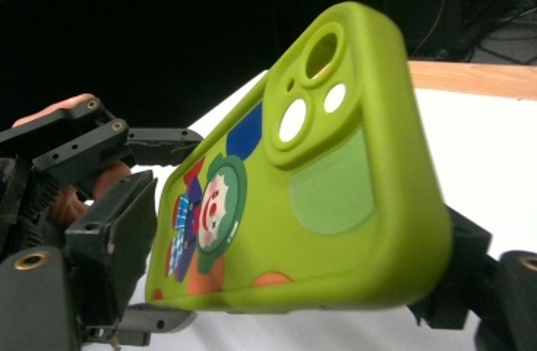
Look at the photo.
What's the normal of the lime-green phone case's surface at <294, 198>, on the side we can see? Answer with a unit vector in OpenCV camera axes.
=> (-0.82, -0.24, -0.52)
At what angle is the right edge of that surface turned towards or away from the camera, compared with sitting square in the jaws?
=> Towards by 62 degrees
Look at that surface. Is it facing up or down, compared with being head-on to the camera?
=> Up
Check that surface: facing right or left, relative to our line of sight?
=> Left
